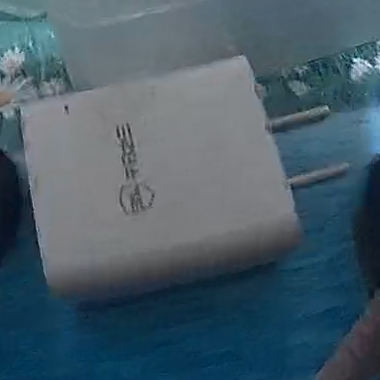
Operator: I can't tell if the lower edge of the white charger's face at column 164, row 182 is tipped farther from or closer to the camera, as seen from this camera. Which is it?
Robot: closer
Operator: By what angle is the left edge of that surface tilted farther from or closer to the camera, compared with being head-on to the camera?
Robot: farther by 3 degrees
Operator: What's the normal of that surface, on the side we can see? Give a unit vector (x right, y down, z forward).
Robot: (-0.02, -0.25, -0.97)
